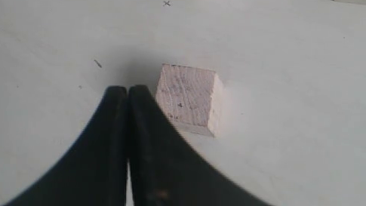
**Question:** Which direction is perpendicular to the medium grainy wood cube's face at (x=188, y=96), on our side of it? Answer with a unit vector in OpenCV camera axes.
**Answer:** [-0.22, -0.21, -0.95]

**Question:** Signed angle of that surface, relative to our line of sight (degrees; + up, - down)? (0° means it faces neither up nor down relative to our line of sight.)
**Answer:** 13

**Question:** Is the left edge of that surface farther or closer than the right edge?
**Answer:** Farther

